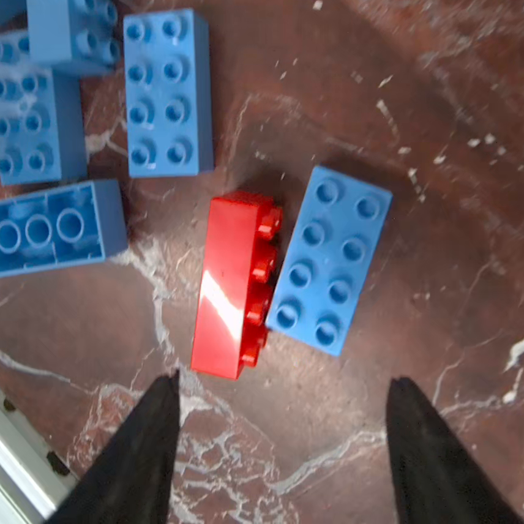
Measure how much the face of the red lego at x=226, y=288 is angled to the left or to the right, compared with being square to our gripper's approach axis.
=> To the left by 14°.
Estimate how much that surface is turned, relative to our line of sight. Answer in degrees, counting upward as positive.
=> -18
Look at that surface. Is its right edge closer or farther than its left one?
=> Closer.
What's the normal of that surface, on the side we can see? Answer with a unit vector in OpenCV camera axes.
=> (-0.25, 0.24, -0.94)
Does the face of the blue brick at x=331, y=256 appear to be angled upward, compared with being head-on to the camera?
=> No.
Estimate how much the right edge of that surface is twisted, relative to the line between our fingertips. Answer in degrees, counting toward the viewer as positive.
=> 12
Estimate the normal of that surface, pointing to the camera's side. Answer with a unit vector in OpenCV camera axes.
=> (-0.24, 0.23, -0.94)
